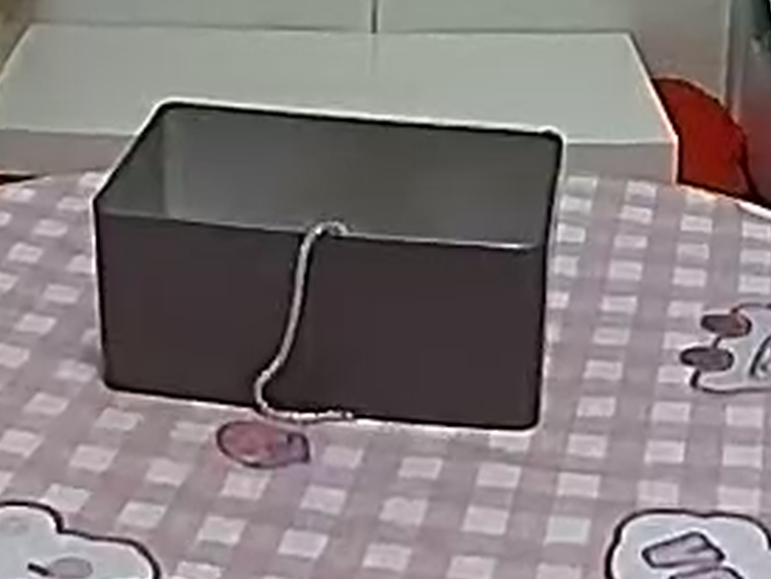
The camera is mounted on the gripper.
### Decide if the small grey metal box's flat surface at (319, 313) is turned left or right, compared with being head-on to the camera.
Left.

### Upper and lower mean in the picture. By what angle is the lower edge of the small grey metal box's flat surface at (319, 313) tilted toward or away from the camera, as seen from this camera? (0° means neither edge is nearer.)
Away by 29 deg.

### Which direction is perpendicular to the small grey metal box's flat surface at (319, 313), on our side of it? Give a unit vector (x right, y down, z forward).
[-0.12, 0.46, -0.88]

